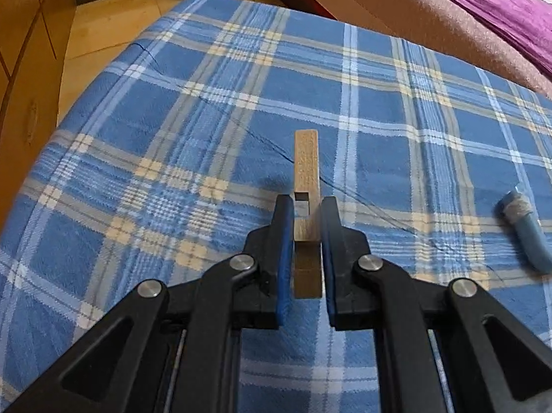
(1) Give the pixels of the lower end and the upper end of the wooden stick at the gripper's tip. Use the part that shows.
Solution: <309, 298> and <305, 130>
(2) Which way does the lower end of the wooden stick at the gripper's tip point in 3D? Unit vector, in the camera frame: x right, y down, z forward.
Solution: (-0.02, 0.96, -0.29)
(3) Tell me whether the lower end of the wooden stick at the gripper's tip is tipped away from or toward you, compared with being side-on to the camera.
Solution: Toward
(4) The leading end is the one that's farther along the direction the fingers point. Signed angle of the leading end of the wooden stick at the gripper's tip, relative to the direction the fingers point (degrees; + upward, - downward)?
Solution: 43
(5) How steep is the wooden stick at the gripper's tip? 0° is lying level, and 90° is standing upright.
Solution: 10°
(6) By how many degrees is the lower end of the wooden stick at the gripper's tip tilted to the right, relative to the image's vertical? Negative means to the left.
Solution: 1
